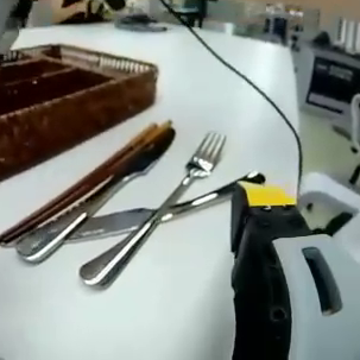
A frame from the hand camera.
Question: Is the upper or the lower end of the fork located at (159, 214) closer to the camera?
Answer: Lower

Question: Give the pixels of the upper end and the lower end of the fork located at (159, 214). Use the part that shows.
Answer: (221, 134) and (85, 284)

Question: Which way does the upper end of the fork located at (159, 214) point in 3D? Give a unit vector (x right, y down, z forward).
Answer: (0.41, -0.49, 0.76)

